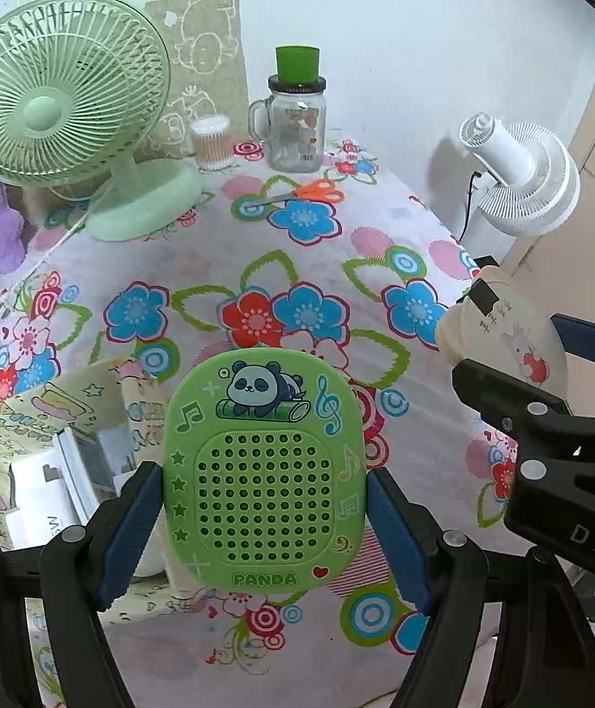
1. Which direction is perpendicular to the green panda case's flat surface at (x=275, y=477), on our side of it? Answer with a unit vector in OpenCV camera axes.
(0.08, -0.28, -0.96)
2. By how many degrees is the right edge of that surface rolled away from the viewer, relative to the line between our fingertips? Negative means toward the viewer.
-2
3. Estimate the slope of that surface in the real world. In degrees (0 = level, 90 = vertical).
11°
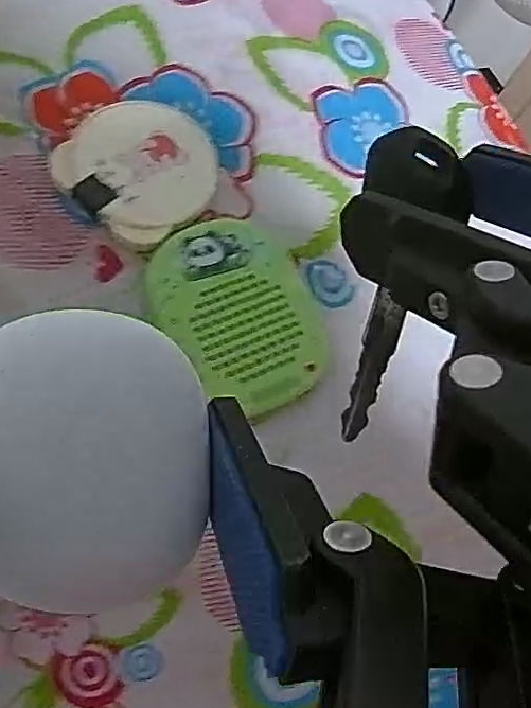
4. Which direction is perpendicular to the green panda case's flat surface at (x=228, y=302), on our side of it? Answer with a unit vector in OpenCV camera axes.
(0.32, -0.29, -0.90)
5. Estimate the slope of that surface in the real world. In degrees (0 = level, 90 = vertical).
0°
